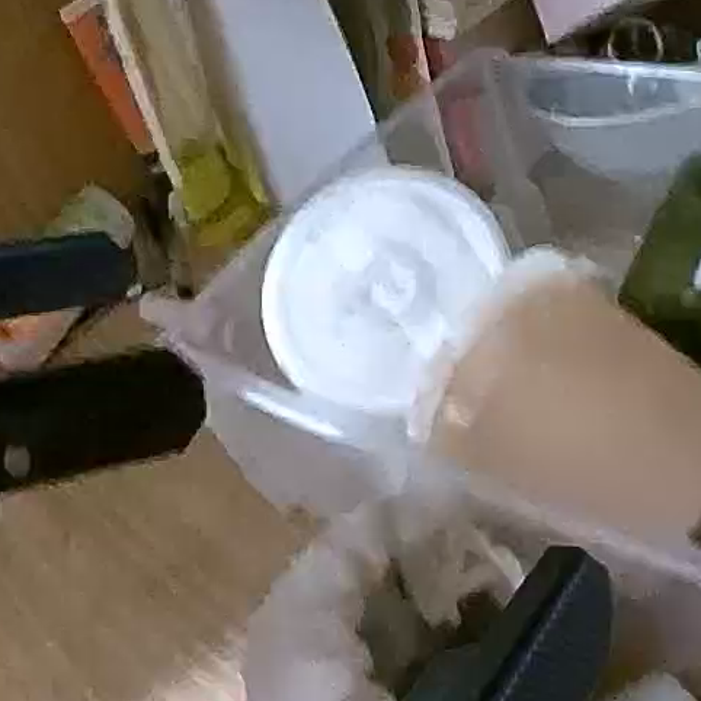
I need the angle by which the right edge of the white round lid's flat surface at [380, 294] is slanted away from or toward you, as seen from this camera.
toward me by 11 degrees
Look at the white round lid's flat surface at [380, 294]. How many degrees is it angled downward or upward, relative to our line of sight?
upward by 20 degrees
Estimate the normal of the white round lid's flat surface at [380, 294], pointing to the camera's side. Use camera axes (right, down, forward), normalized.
[-0.22, -0.28, -0.93]
